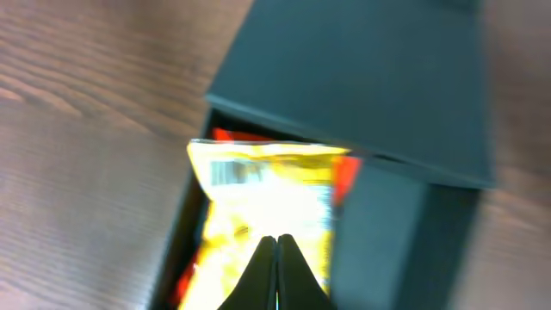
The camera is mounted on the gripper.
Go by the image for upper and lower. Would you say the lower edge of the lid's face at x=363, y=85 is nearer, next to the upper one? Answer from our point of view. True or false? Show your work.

Normal (right, down, forward): [0.12, -0.41, -0.90]
Result: true

